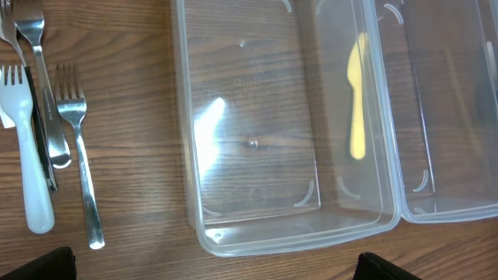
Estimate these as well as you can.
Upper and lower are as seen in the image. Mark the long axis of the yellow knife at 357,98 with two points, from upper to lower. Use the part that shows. 354,34 and 358,159
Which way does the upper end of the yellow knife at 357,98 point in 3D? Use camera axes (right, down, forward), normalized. x=-0.08, y=-0.99, z=-0.06
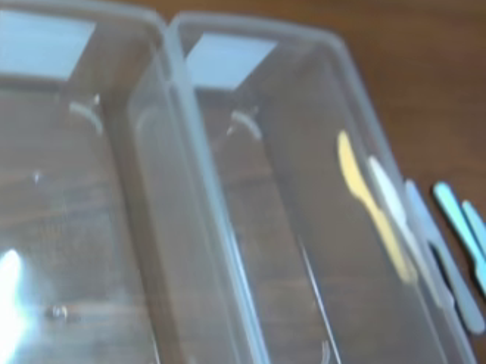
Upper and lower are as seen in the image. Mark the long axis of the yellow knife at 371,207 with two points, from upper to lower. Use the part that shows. 332,136 and 413,282
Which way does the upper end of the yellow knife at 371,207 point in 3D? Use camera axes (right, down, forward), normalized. x=-0.35, y=-0.83, z=0.43
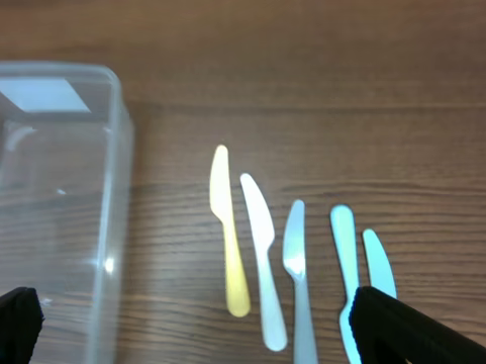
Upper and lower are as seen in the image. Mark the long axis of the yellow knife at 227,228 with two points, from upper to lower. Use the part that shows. 214,145 and 241,316
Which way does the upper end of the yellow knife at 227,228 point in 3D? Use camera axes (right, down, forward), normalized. x=-0.17, y=-0.96, z=0.21
